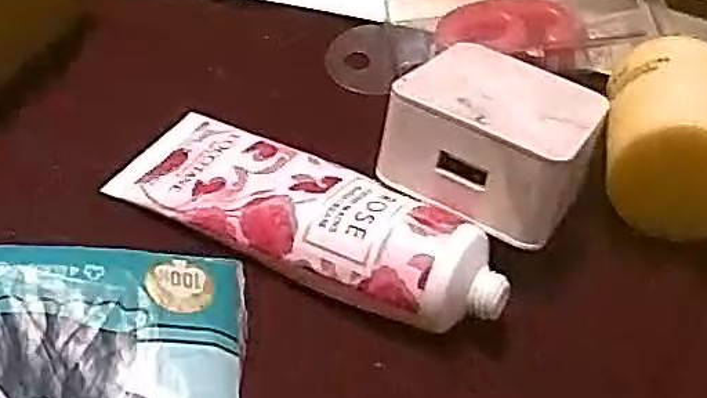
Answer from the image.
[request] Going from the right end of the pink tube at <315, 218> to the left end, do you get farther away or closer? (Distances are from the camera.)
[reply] Farther away
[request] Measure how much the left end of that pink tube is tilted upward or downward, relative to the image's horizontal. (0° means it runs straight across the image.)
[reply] Up by 24 deg
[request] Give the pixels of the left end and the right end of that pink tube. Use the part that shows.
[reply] <123, 136> and <504, 305>
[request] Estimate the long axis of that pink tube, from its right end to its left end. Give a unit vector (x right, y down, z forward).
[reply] (-0.81, -0.33, 0.49)
